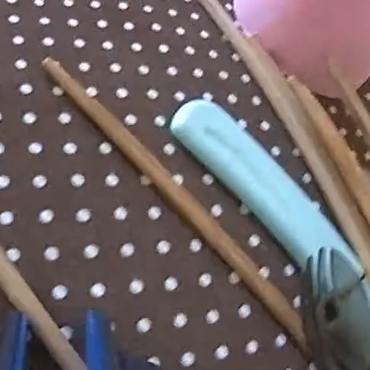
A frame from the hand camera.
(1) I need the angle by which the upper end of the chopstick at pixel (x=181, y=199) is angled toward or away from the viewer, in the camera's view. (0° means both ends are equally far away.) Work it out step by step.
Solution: Ends: upper (x=42, y=61); lower (x=309, y=344)
Axis, lower to upper (right, down, forward): [-0.70, -0.72, 0.03]
Result: 1° away
